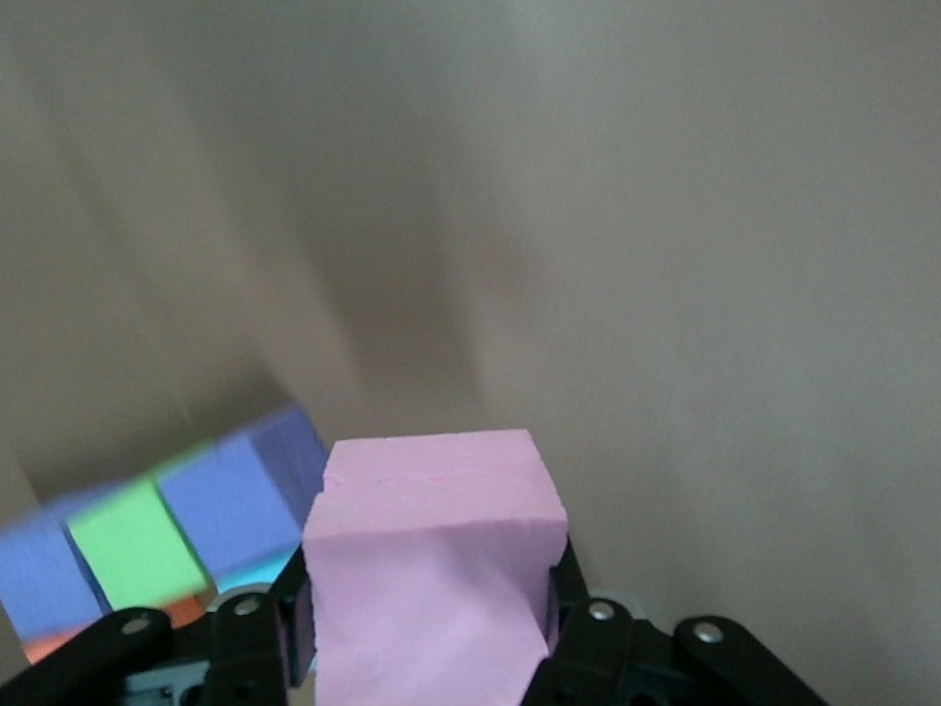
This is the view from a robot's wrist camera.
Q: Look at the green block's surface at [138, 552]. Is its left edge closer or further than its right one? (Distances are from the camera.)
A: Further
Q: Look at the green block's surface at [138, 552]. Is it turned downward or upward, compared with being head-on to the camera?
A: Downward
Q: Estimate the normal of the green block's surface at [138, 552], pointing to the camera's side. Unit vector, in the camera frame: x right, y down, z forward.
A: (-0.14, 0.17, -0.97)
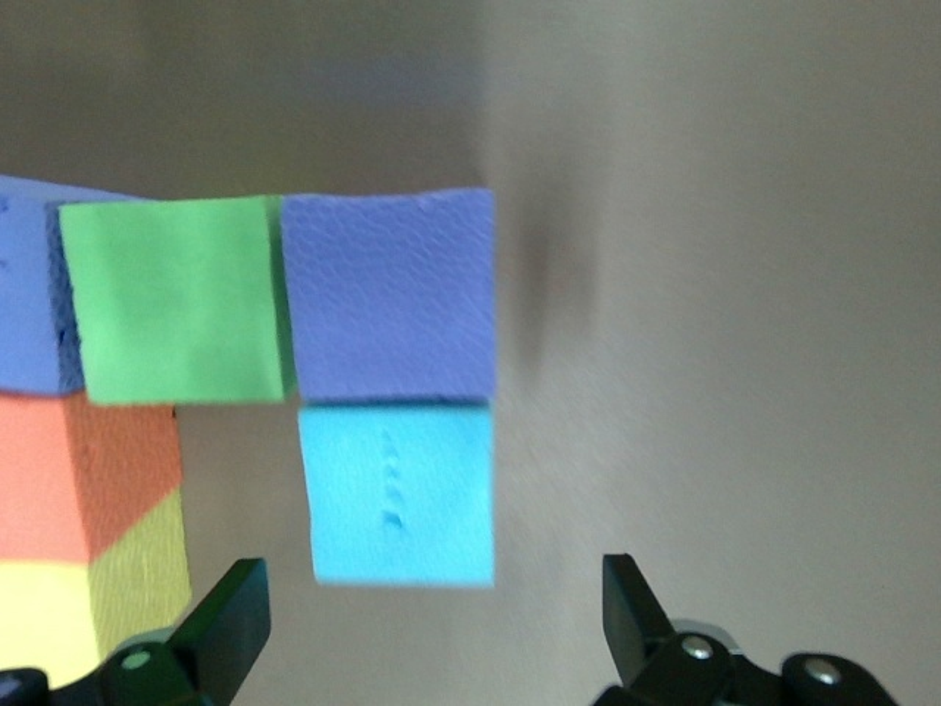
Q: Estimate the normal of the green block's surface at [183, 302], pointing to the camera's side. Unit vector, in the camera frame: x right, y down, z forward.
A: (-0.03, 0.24, -0.97)
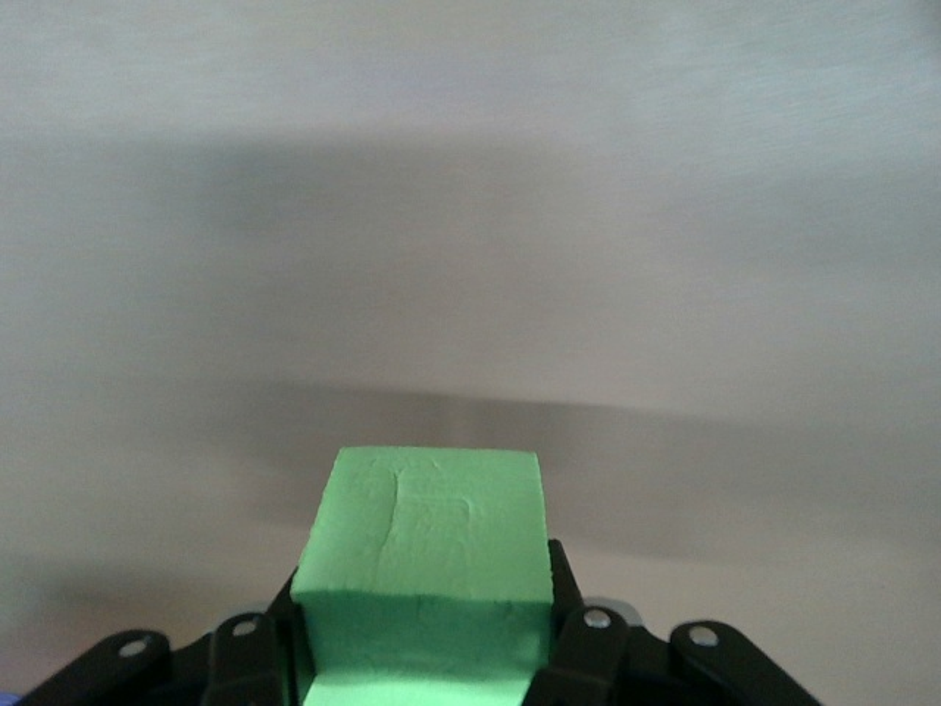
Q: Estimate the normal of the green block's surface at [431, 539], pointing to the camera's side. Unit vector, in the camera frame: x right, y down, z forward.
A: (0.04, -0.89, -0.46)
